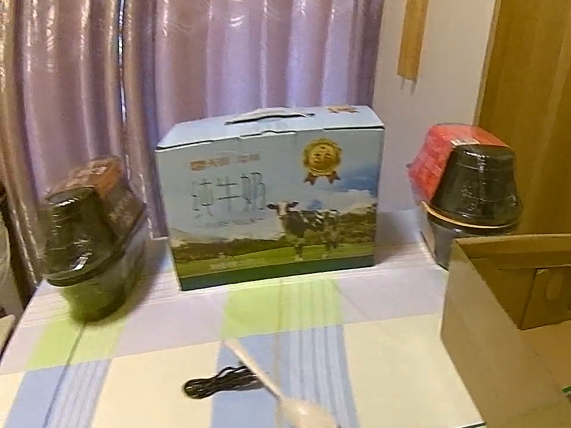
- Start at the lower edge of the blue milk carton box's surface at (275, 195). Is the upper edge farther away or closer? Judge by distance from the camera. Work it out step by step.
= Normal (right, down, forward): x=0.04, y=0.42, z=-0.91
Result: closer
